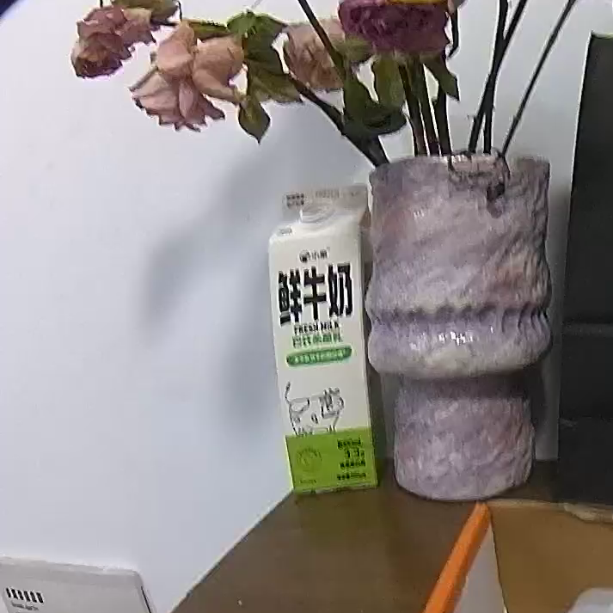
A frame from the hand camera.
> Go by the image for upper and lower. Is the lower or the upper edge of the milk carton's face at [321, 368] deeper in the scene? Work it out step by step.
Normal (right, down, forward): (-0.26, 0.09, -0.96)
Result: Lower
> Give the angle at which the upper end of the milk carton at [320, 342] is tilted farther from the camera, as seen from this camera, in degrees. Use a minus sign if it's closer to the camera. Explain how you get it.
Ends: upper [313, 190]; lower [341, 493]
Axis, lower to upper (right, down, forward): (-0.13, -0.99, -0.05)
Result: -7
